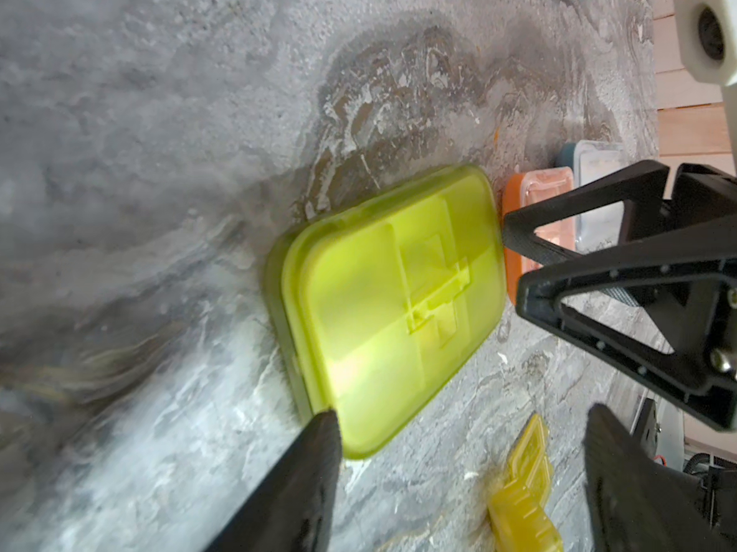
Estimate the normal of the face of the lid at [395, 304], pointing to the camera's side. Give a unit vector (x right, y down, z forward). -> x=0.63, y=0.12, z=-0.76
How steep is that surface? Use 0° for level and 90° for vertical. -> 3 degrees
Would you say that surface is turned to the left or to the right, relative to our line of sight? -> Right
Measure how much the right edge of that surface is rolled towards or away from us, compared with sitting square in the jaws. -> 52 degrees away
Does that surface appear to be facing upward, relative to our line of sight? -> No
